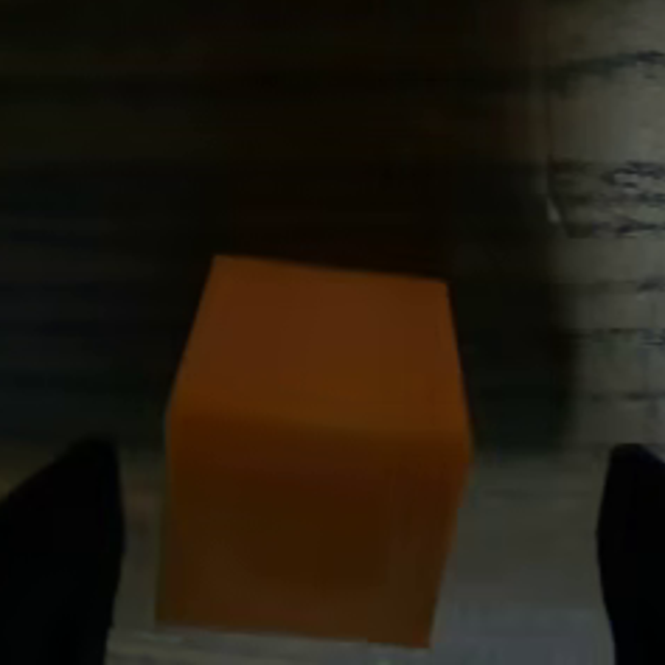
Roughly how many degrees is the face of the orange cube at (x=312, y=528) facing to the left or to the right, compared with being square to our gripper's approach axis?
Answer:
4 degrees right
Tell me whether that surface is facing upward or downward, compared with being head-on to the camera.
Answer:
Down
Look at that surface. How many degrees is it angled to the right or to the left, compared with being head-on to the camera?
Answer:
2 degrees left
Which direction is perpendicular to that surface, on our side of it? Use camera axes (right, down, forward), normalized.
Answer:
(-0.01, 0.46, -0.89)
